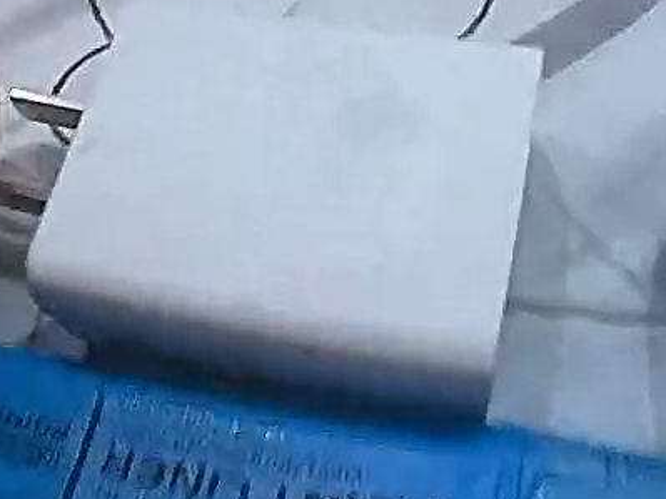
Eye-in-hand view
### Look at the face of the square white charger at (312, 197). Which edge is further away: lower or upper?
upper

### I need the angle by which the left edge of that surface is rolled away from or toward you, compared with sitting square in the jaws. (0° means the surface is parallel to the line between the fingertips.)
5° away

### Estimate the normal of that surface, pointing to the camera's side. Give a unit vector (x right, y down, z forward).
x=-0.07, y=-0.34, z=-0.94

